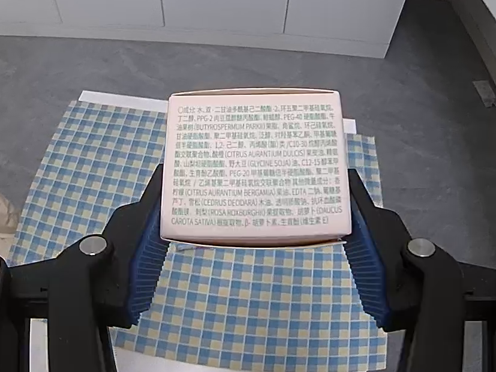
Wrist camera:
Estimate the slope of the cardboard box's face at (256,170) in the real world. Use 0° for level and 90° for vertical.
17°
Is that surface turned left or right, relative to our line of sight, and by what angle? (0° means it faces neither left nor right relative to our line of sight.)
1° left
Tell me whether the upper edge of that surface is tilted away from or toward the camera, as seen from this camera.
away
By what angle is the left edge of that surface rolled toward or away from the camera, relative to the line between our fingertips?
2° away
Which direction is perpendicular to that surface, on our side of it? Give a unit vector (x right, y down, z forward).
(-0.04, -0.20, -0.98)
